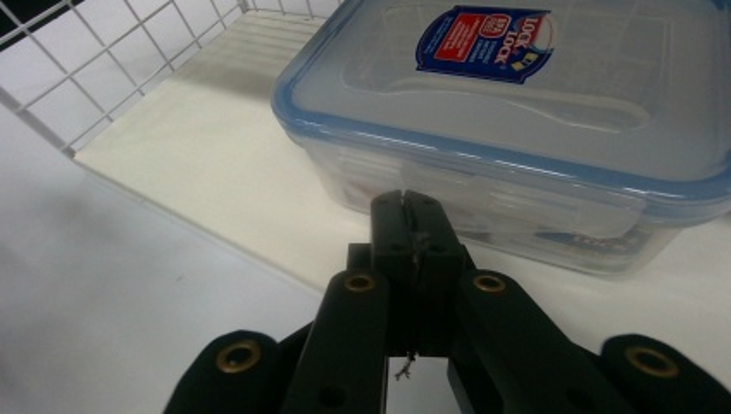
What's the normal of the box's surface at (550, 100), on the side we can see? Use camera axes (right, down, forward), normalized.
[-0.19, -0.52, -0.83]
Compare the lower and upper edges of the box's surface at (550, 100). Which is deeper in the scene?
The upper edge
